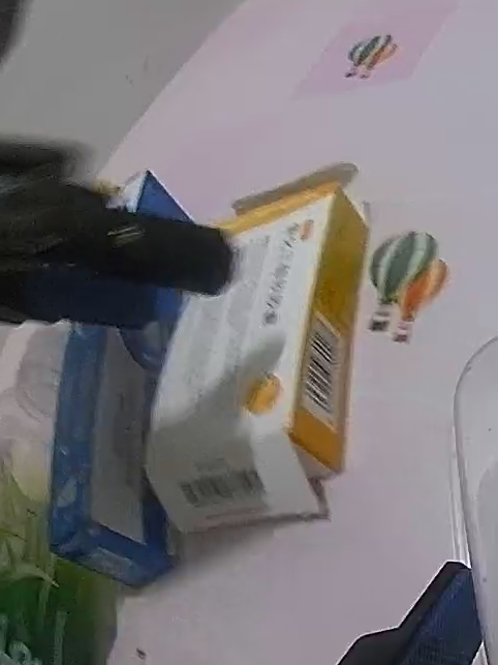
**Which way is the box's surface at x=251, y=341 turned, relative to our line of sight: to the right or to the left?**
left

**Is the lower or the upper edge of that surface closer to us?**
lower

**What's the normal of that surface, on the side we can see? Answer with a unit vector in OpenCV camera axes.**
[-0.56, -0.57, -0.61]

